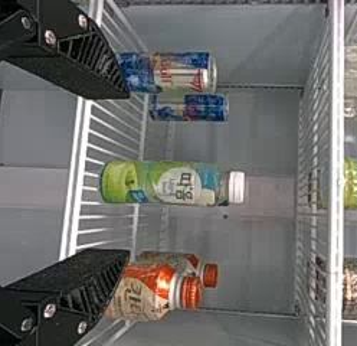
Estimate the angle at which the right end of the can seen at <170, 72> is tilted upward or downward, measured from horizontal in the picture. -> Upward by 2 degrees
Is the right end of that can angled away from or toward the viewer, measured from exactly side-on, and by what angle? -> Toward the viewer by 17 degrees
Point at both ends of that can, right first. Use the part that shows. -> <216, 71> and <120, 73>
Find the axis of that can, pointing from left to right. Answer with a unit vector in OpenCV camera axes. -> [0.96, 0.00, -0.27]
